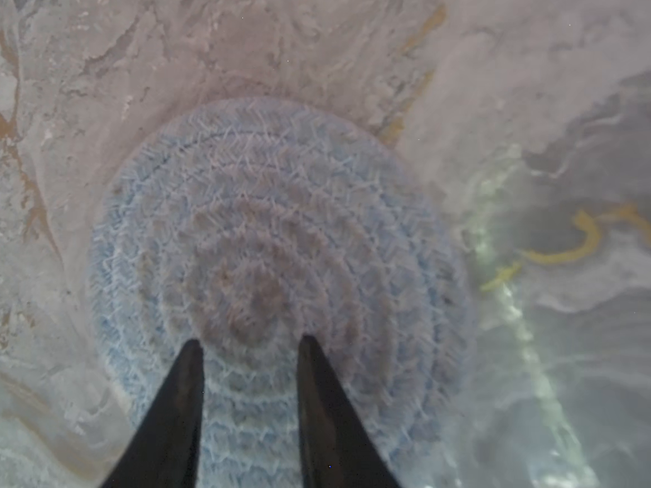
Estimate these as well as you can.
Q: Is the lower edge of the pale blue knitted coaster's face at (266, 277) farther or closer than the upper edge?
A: Farther
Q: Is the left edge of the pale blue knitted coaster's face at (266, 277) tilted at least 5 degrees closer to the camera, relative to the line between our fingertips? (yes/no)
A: No
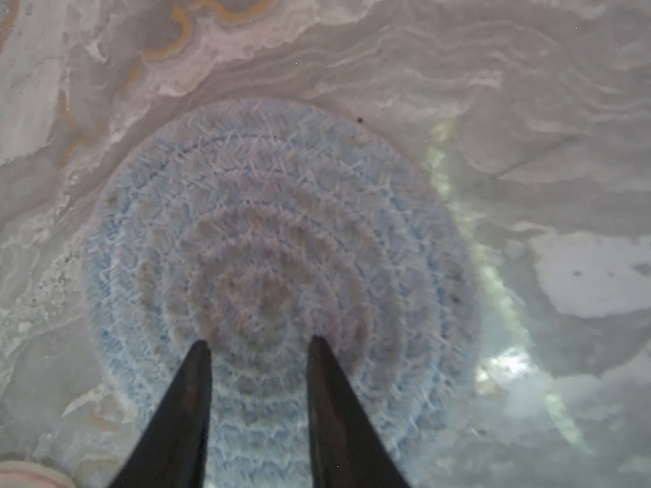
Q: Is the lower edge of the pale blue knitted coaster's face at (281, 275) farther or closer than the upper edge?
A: Farther
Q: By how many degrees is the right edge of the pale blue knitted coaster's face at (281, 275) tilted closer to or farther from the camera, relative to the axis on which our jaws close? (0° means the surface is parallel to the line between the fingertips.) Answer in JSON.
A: {"direction": "closer", "degrees": 11}
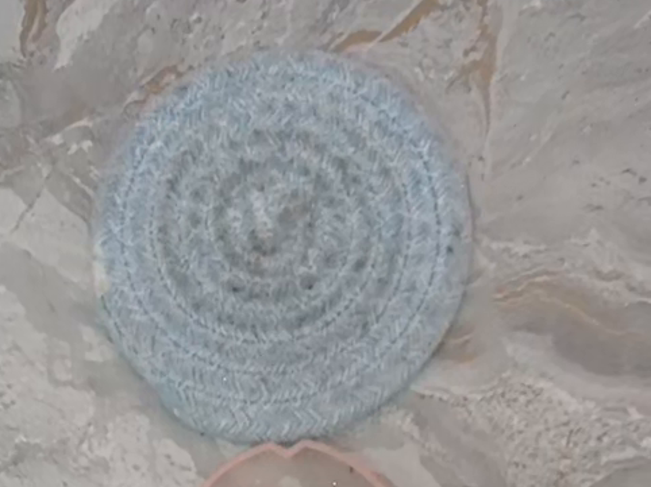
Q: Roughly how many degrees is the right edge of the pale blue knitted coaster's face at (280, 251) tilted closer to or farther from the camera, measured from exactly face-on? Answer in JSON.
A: {"direction": "none", "degrees": 0}
